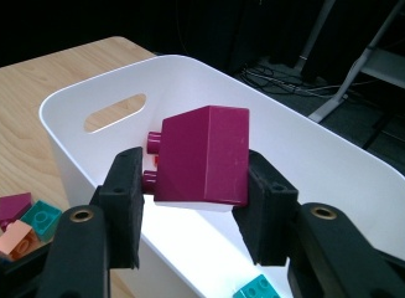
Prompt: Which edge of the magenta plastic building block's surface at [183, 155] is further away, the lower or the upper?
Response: The upper edge

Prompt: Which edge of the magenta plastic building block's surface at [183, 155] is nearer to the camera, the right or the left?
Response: The right edge

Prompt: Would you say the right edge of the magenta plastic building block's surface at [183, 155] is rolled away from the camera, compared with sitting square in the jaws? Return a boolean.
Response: False

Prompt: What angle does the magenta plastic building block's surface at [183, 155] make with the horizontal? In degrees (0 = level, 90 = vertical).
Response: 49°

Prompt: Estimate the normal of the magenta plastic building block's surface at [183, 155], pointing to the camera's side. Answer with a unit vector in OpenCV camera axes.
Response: x=-0.49, y=-0.26, z=-0.83

